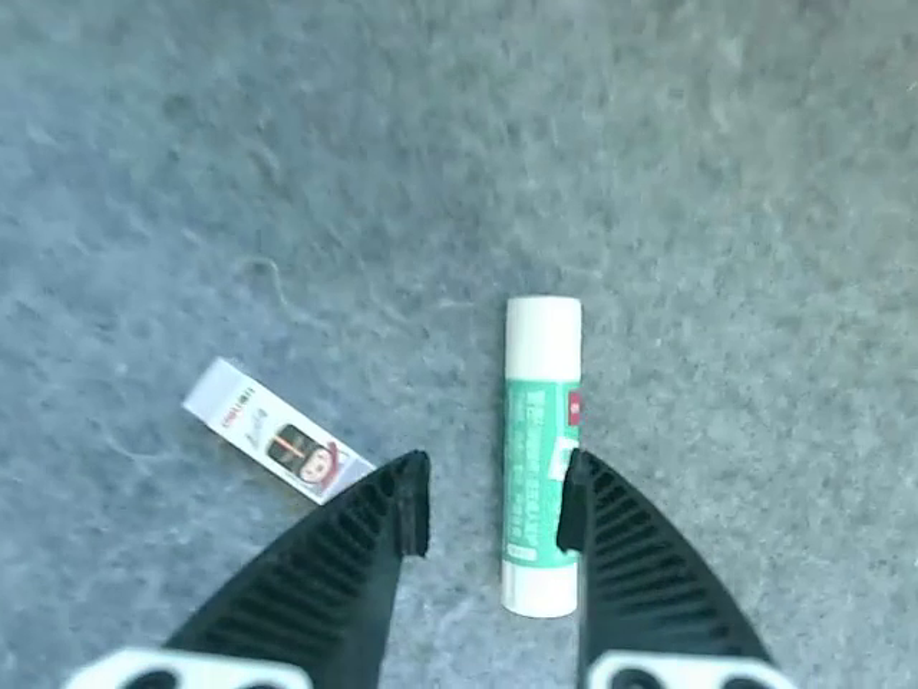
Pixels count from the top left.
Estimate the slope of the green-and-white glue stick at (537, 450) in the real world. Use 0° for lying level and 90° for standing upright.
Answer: 2 degrees
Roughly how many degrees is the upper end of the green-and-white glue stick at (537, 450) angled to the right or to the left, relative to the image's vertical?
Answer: right by 4 degrees
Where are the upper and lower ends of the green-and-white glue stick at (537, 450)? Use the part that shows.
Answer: (550, 297) and (525, 617)
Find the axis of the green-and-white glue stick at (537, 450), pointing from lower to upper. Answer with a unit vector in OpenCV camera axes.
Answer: x=0.08, y=-1.00, z=0.01
